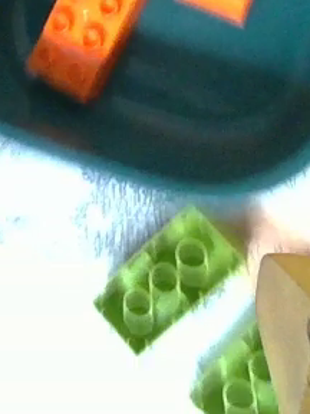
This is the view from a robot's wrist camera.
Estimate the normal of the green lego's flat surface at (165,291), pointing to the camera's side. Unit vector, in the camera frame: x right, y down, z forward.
[-0.24, 0.17, -0.95]
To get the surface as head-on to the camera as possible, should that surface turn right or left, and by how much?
Turn it 14 deg right.
